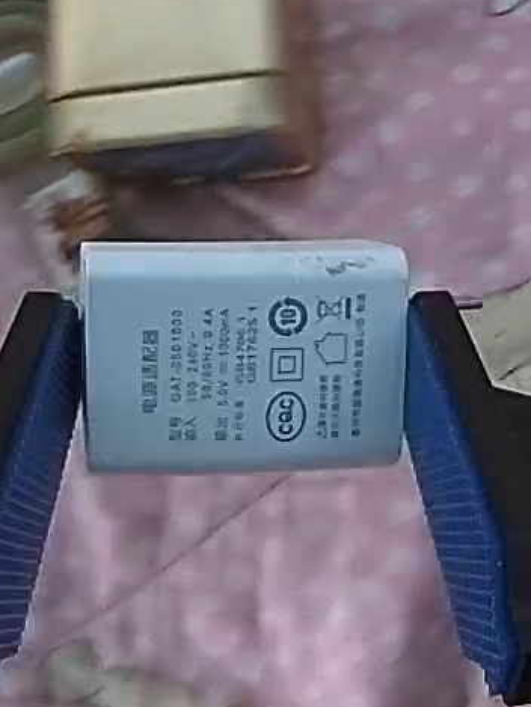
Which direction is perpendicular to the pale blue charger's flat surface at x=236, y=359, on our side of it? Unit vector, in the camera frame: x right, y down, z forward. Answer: [0.18, 0.16, -0.97]
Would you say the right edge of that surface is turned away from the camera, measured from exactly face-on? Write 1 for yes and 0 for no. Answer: 1
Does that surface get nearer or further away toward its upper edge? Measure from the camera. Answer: nearer
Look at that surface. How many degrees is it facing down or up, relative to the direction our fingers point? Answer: up by 23°
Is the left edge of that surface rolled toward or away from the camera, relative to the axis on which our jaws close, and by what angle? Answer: toward by 8°
